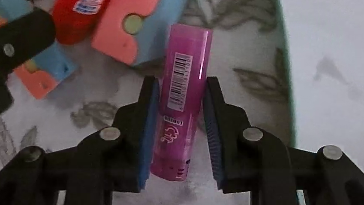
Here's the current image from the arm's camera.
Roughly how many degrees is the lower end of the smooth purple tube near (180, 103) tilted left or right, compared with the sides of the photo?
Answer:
8° left
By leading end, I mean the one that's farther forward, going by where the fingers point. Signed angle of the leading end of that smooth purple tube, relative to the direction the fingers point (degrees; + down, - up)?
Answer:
-70
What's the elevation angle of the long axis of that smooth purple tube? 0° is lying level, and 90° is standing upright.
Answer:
9°
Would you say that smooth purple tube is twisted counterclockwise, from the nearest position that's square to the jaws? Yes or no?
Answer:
No
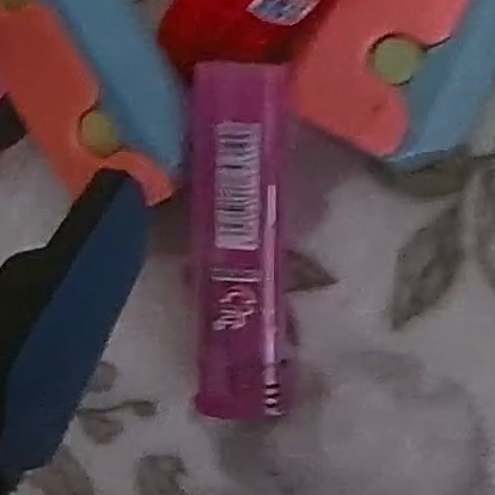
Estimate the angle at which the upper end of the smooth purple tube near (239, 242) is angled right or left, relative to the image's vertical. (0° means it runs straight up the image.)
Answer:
2° left
